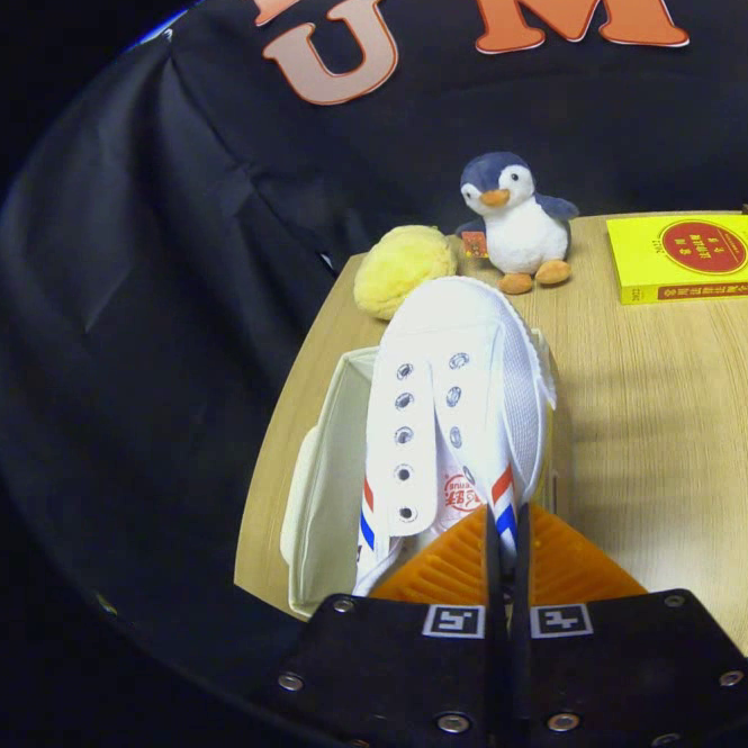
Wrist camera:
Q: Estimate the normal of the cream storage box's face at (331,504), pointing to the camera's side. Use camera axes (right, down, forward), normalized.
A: x=0.80, y=-0.13, z=-0.59
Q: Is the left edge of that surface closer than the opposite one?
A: yes
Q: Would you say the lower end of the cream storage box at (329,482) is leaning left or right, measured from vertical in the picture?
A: left
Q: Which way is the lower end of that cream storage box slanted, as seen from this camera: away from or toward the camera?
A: toward
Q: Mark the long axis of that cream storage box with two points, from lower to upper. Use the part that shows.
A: (316,620) and (364,343)
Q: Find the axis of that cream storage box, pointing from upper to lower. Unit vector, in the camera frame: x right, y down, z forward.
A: x=-0.21, y=0.87, z=-0.46
